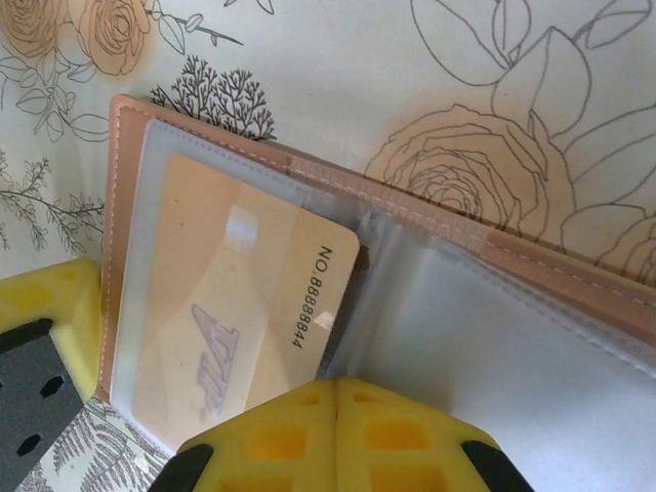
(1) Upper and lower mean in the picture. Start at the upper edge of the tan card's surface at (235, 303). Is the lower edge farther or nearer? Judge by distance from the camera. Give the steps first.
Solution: Normal (right, down, forward): (-0.46, 0.14, -0.88)
Result: Farther
